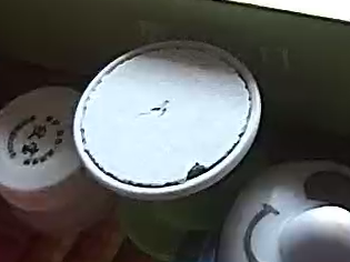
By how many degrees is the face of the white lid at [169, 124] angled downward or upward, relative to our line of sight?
Upward by 36 degrees.
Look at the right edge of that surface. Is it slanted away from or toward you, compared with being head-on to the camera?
Toward me.
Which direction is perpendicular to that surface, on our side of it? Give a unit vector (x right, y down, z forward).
x=-0.21, y=-0.57, z=-0.79
